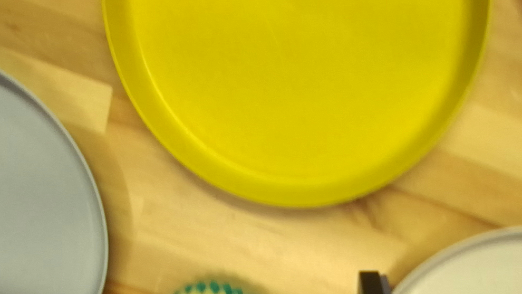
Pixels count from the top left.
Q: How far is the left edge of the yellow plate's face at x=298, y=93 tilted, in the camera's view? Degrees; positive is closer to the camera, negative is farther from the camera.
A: -6
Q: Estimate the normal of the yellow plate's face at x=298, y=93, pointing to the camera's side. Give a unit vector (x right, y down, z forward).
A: [-0.16, 0.06, -0.99]
